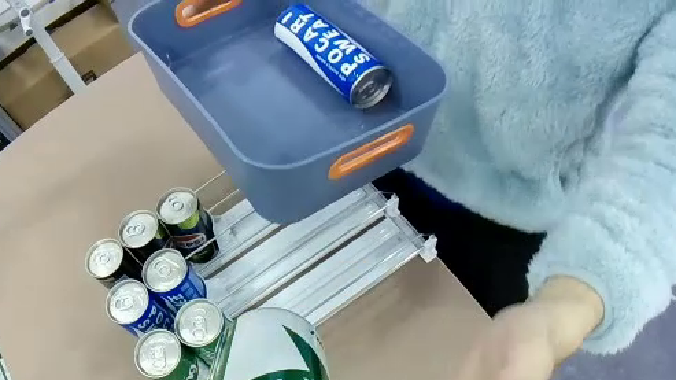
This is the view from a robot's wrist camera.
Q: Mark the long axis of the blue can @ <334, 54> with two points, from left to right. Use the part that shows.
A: <281, 14> and <384, 96>
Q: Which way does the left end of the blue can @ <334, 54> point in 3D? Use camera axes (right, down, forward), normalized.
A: [-0.61, -0.68, 0.41]
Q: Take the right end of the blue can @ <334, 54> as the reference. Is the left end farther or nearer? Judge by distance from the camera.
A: Farther.
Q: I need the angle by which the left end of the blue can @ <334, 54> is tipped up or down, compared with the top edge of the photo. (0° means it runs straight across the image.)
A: 39 degrees up.
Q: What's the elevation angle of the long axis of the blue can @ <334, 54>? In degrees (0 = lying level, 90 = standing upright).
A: 3 degrees.
